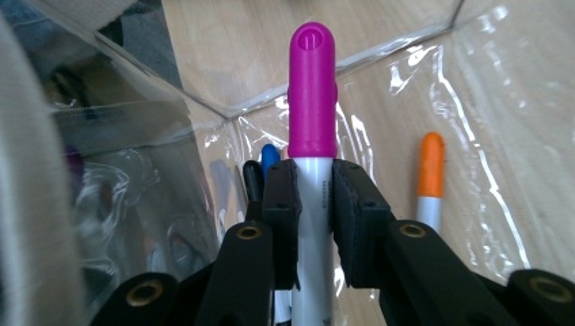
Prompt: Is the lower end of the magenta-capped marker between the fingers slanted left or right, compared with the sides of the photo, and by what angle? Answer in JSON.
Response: {"direction": "left", "degrees": 3}

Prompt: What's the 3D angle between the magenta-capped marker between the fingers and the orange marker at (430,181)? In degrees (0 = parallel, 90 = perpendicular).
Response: 9°

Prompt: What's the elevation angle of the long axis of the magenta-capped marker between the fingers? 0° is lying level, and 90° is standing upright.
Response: 7°

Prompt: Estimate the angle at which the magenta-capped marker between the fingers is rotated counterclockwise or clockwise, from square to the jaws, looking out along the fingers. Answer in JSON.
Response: {"direction": "clockwise", "degrees": 2}

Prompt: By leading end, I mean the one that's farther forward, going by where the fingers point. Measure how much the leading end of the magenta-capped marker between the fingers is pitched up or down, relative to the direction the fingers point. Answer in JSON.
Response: {"direction": "up", "degrees": 73}

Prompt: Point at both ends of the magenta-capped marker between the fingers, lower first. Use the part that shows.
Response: (311,157) and (317,22)

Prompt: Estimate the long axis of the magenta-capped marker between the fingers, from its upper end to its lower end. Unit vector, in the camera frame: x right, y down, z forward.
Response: (-0.04, 1.00, 0.01)

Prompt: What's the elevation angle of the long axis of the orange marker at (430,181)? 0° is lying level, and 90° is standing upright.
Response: 2°

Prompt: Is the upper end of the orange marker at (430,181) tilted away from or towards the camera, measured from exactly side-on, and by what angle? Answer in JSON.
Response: {"direction": "away", "degrees": 7}

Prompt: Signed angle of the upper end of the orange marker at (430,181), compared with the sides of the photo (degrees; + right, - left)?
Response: 3

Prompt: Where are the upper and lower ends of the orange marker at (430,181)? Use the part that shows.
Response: (433,132) and (428,230)

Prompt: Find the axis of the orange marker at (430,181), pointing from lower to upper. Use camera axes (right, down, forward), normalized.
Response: (0.11, -0.98, 0.13)

